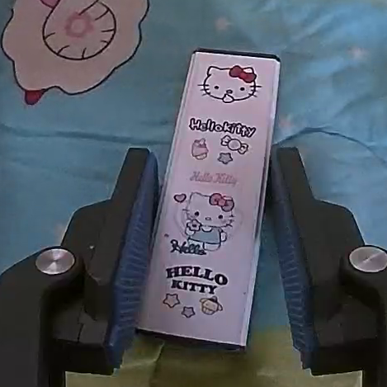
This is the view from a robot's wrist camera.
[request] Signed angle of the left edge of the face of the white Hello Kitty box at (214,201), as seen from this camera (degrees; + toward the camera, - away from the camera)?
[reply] -2
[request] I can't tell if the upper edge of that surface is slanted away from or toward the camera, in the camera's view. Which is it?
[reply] Away
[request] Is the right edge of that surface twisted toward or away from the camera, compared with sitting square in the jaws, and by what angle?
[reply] 2° toward
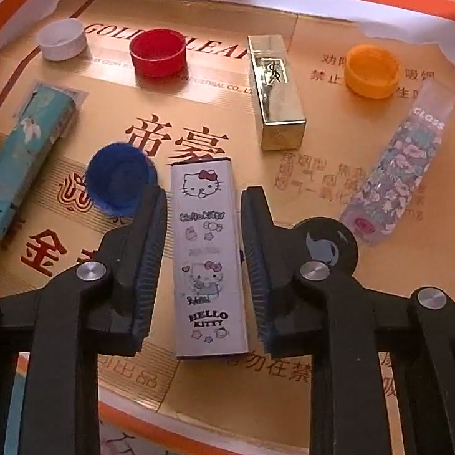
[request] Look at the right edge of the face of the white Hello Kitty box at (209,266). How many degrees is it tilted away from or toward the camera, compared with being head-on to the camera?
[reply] 7° toward
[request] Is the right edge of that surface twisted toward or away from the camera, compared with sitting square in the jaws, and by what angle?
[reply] 7° toward
